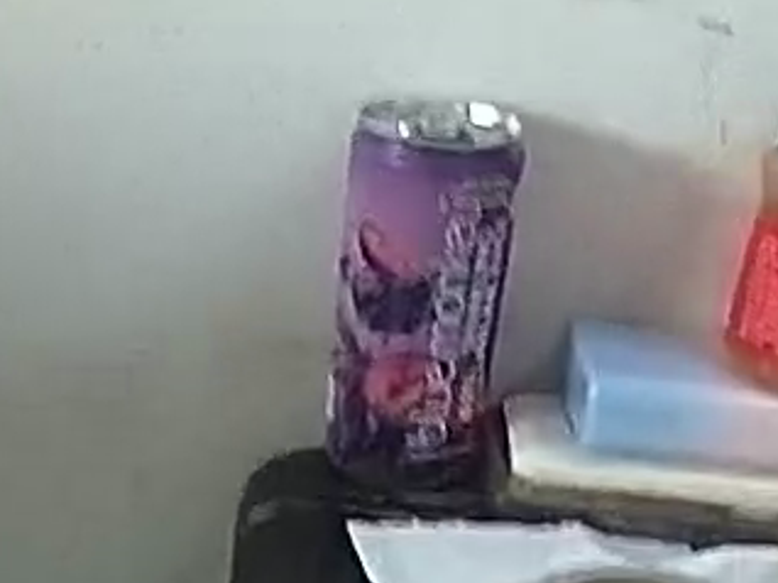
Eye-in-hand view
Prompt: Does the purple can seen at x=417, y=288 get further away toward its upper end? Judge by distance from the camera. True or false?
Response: False.

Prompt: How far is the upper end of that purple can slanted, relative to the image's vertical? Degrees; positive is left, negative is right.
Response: -6

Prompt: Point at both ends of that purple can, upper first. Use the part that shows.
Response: x=438, y=96 and x=397, y=482

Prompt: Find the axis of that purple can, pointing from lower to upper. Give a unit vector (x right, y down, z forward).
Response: (0.08, -0.92, -0.38)

